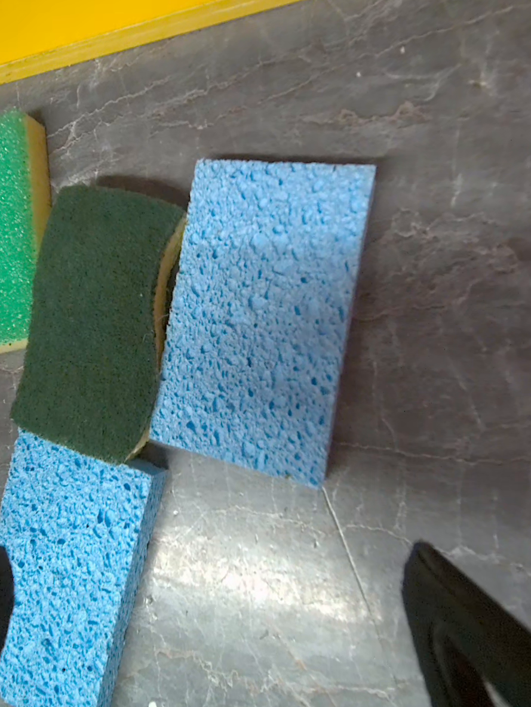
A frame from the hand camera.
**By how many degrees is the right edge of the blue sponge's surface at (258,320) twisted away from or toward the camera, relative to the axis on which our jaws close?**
20° toward

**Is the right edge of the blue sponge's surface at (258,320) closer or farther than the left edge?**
Closer

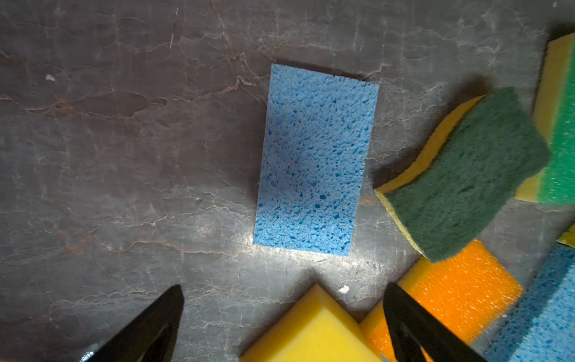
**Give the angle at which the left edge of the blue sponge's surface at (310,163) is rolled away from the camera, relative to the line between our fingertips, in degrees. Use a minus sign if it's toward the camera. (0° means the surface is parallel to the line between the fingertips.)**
-2

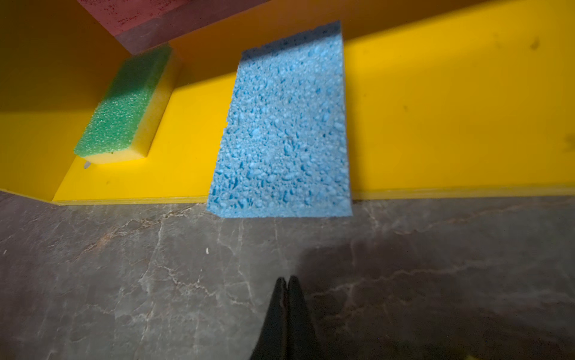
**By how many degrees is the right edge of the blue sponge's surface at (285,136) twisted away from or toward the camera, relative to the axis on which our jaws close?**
20° toward

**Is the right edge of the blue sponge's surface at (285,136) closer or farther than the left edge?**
Closer

